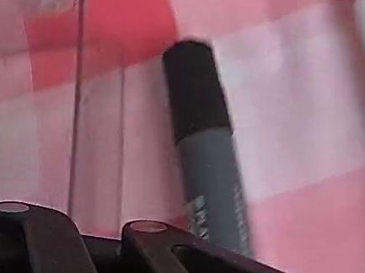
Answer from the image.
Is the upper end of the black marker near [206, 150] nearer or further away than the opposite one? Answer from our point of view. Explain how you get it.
Ends: upper [183, 40]; lower [225, 261]
Axis, lower to upper (right, down, forward): (-0.19, -0.93, 0.33)
Result: Further away
